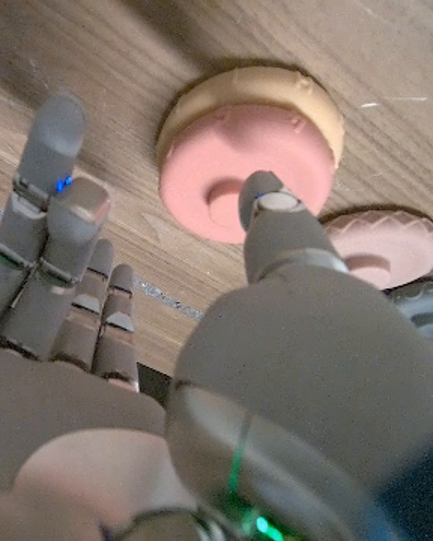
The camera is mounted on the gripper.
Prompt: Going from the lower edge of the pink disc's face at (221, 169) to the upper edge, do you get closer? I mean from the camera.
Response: Yep.

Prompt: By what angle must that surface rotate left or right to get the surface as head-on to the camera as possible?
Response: Turn it 7° right.

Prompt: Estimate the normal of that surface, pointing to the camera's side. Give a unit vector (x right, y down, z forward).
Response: x=-0.12, y=0.82, z=-0.55

